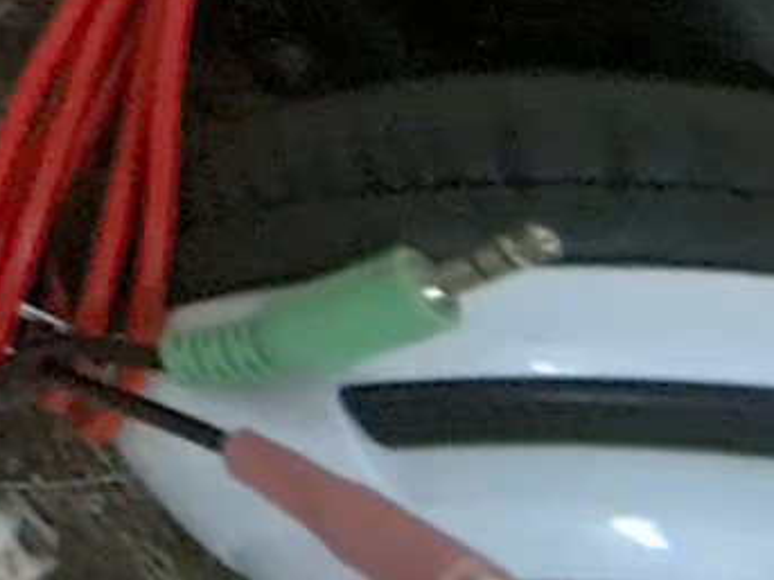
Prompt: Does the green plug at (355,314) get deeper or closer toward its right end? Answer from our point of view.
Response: Closer.

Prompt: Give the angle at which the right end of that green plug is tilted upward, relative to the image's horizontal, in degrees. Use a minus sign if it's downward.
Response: 20

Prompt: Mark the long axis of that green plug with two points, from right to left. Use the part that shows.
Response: (558,242) and (169,380)

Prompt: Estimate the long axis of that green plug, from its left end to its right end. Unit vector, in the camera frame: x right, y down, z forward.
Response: (0.81, -0.43, -0.40)

